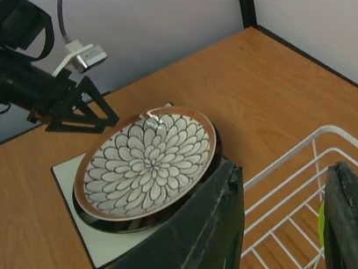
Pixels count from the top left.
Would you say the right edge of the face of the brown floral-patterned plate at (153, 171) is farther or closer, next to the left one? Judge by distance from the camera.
closer

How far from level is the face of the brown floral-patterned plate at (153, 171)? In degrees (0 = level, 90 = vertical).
3 degrees

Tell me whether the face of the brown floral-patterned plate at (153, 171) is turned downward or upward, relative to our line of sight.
up

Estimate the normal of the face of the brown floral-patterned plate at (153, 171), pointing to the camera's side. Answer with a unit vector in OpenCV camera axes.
x=-0.31, y=-0.66, z=-0.68

